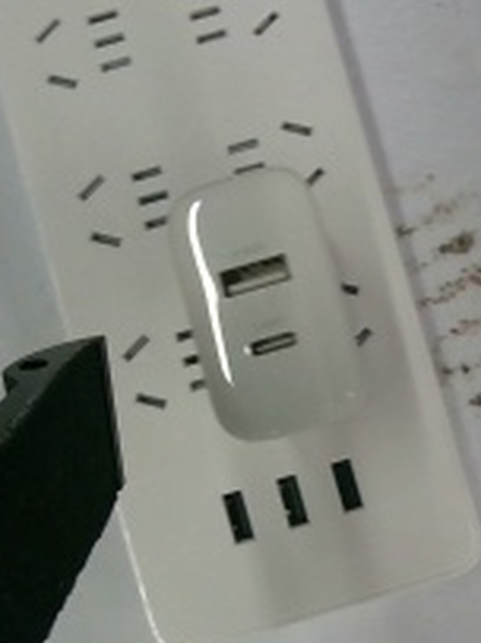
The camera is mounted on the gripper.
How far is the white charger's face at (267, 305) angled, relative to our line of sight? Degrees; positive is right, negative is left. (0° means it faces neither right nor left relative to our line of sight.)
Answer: -2
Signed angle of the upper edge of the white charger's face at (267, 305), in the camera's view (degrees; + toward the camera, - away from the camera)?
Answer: -5
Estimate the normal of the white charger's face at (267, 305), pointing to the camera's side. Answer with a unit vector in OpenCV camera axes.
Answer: (-0.08, -0.07, -0.99)
